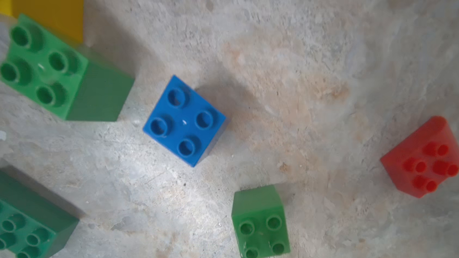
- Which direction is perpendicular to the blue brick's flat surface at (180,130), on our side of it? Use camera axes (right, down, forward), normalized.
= [-0.07, 0.04, -1.00]
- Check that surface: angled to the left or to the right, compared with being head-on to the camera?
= Left.
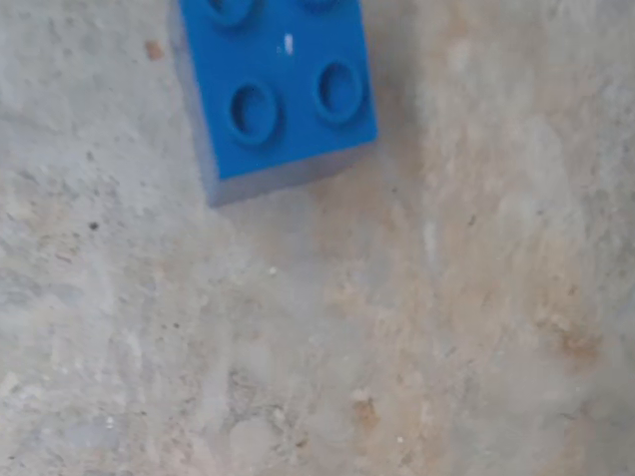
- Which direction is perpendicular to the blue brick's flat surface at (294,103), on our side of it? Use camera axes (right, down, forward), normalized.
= [0.14, -0.05, -0.99]
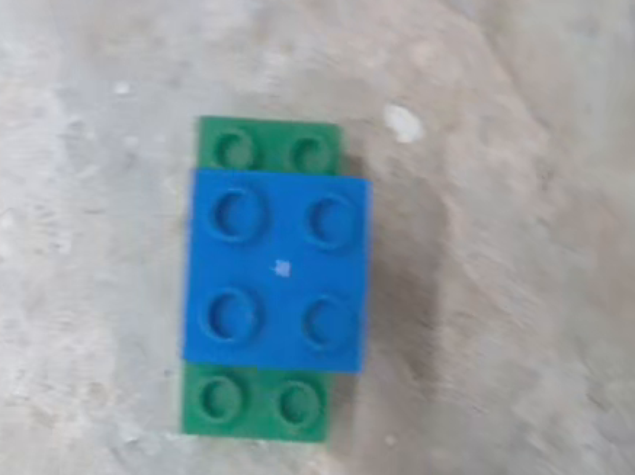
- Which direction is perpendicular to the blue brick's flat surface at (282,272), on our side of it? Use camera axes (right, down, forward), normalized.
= [-0.05, 0.02, -1.00]
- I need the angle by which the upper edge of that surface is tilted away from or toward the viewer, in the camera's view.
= 3 degrees toward.
